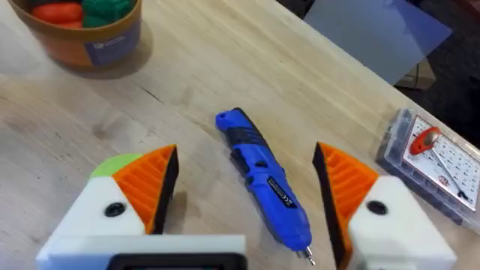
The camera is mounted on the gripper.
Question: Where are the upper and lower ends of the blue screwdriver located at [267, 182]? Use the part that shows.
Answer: [227, 109] and [312, 266]

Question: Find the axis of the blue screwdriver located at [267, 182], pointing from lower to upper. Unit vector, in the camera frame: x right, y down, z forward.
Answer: x=-0.45, y=-0.84, z=0.29

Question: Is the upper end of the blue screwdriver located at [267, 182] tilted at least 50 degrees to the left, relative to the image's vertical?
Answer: No.

